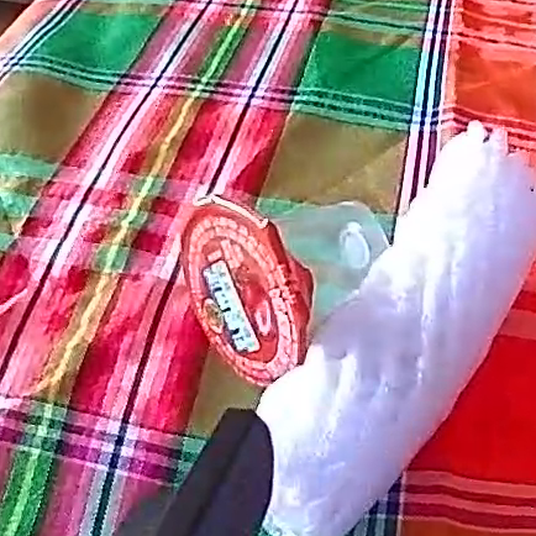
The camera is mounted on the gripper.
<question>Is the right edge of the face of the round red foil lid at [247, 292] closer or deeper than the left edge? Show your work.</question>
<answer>Normal (right, down, forward): x=-0.79, y=0.29, z=-0.54
Result: closer</answer>
